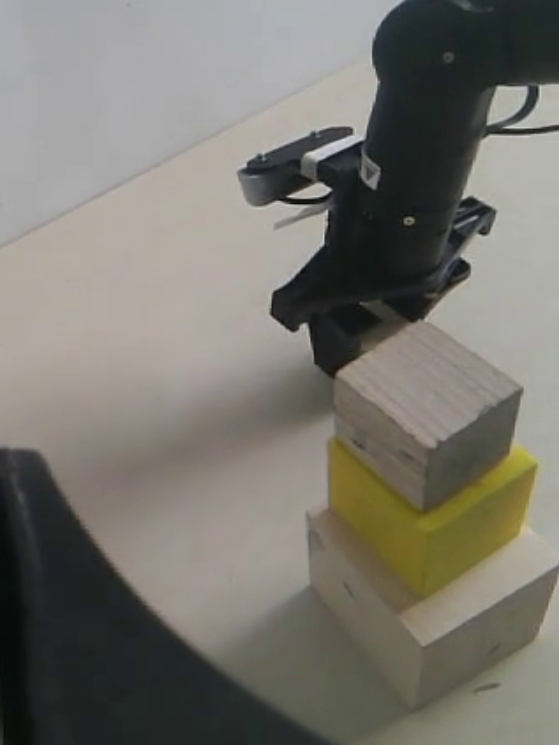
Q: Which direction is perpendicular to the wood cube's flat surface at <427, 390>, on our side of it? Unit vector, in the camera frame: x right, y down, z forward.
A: x=-0.04, y=-0.64, z=-0.77
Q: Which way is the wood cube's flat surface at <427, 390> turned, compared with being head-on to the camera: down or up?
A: Up
